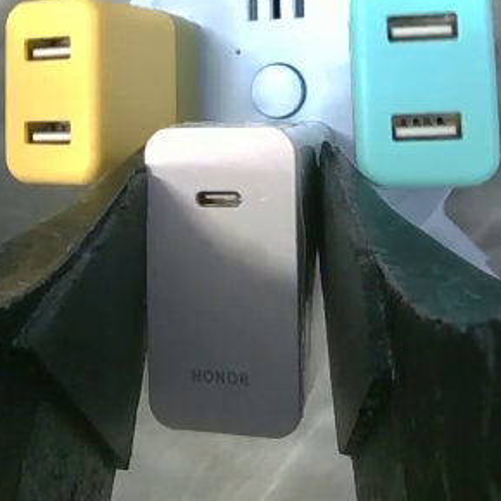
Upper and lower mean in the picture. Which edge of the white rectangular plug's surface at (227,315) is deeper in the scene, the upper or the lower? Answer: lower
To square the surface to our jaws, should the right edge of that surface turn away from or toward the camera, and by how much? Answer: turn it 10 deg away from the camera
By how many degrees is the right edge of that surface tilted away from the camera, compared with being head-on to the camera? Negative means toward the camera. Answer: -14
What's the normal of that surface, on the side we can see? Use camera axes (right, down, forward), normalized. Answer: (-0.21, 0.14, -0.97)
